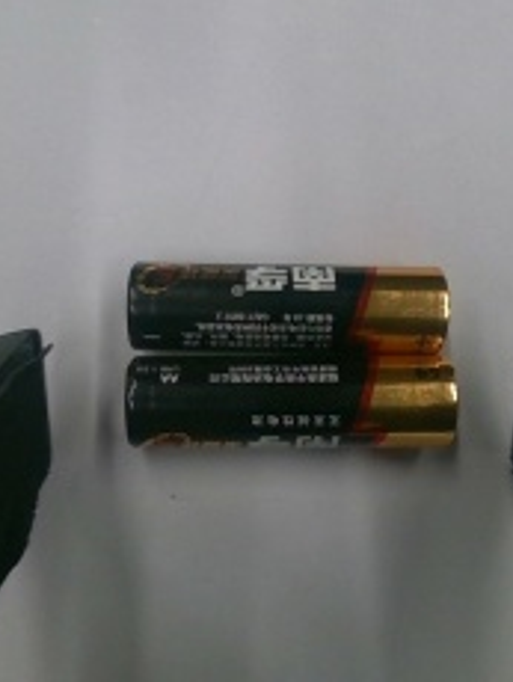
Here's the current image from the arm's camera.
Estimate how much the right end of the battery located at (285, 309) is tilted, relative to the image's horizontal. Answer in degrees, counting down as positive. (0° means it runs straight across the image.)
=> 1
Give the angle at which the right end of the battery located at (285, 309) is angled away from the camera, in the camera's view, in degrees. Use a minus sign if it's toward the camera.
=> 4
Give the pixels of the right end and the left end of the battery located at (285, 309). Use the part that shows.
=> (449, 311) and (128, 307)
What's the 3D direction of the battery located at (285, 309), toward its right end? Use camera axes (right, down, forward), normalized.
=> [1.00, 0.01, 0.02]
